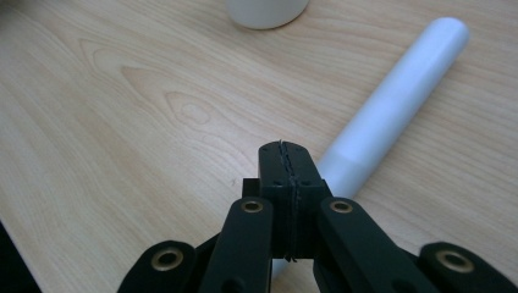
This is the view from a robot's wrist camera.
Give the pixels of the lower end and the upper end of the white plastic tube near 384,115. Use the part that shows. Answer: 327,190 and 457,19
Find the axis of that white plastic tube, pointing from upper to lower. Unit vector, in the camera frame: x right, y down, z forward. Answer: (-0.64, 0.74, -0.20)
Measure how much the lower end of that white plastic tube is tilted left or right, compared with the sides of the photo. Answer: 37° left
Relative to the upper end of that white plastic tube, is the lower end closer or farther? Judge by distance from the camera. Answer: closer
